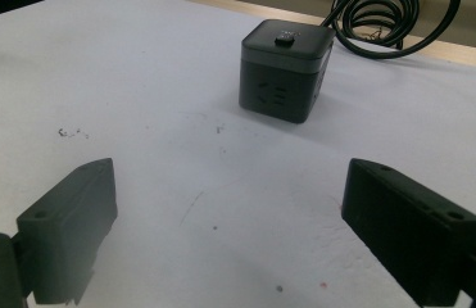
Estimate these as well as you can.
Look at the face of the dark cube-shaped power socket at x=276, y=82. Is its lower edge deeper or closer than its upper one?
deeper
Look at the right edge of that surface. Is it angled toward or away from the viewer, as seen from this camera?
toward
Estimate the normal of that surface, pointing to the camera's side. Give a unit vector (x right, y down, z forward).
x=-0.40, y=0.63, z=-0.66
